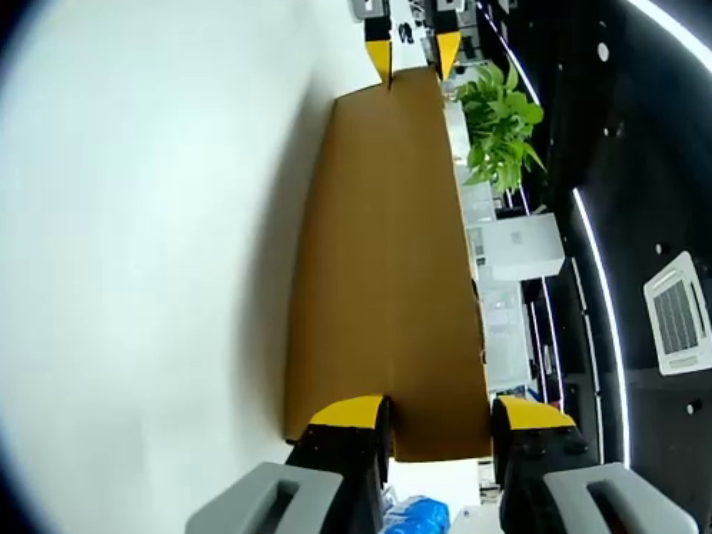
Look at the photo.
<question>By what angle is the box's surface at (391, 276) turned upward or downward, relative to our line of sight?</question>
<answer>Up by 25°</answer>
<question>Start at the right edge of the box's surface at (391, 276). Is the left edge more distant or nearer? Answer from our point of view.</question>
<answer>More distant</answer>
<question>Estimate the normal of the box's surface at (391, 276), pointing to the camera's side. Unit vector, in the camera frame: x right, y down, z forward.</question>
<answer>x=-0.49, y=-0.42, z=-0.77</answer>
